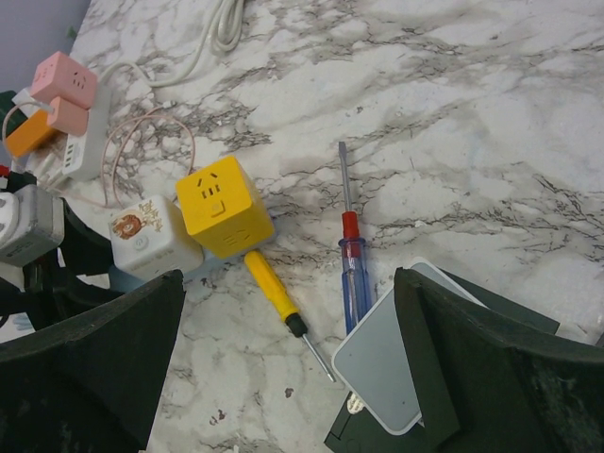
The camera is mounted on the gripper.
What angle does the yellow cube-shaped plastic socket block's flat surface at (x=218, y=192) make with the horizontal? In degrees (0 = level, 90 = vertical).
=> 14°
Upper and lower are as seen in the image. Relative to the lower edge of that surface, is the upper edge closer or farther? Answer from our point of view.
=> Farther
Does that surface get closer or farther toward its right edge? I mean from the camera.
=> Closer
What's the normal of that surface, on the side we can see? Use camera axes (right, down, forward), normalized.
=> (-0.24, -0.31, -0.92)
